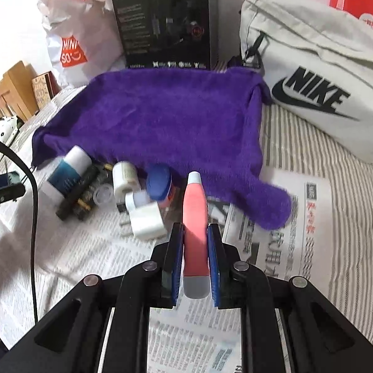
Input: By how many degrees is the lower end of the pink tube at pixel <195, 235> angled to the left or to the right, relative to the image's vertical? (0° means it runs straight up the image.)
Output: right by 1 deg
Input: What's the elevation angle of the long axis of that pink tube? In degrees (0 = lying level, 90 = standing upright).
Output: 1 deg
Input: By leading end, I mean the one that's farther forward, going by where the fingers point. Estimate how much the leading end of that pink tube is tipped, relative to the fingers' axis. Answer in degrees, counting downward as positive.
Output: -41
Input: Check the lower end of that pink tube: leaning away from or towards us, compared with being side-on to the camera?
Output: towards
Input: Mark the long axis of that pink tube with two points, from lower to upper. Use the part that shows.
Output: <196, 298> and <194, 171>
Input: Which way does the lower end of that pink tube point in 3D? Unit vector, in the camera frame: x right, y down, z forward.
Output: x=-0.01, y=0.85, z=-0.53
